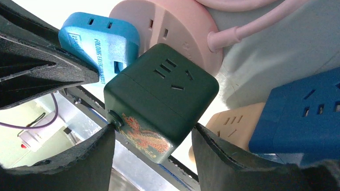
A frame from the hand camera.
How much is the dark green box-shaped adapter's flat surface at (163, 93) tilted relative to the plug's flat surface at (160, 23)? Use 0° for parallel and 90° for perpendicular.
76 deg

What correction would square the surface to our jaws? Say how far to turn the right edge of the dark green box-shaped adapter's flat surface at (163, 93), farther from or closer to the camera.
turn it closer to the camera by 9 deg

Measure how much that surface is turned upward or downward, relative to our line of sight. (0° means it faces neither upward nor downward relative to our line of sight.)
upward by 30 deg

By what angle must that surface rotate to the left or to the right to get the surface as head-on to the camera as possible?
turn it to the left by 12 deg

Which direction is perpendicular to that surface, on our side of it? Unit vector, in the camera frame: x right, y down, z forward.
[0.21, -0.48, -0.85]

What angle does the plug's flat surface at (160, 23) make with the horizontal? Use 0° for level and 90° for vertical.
11 deg

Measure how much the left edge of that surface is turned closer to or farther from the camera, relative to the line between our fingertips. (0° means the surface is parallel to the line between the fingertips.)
farther from the camera by 37 deg

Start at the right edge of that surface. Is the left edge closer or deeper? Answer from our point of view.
deeper

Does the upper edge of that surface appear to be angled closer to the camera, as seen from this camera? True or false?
true

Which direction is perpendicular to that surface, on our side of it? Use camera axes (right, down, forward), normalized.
[-0.55, 0.47, -0.69]

